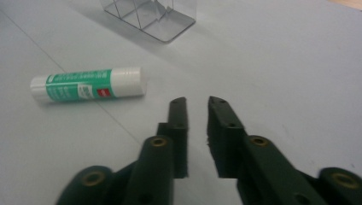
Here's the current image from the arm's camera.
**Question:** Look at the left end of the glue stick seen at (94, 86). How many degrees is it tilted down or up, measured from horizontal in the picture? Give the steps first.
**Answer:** Ends: left (30, 91); right (146, 81)
Result: Down by 5 degrees.

